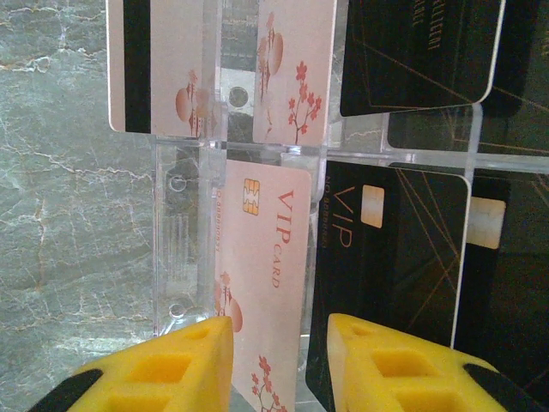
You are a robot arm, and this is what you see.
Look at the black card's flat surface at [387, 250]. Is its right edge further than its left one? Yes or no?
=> no
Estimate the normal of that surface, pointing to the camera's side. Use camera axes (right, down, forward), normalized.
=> x=-0.88, y=0.02, z=-0.47
